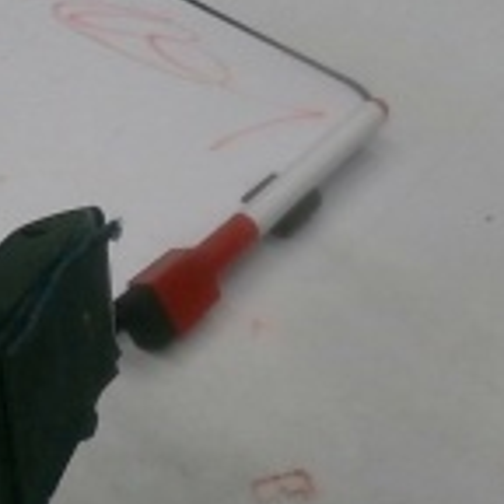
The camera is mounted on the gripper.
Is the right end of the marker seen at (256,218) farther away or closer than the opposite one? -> farther away
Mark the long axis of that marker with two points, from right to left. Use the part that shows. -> (384,104) and (127,334)
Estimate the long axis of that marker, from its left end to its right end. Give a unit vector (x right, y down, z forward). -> (0.53, -0.51, 0.68)
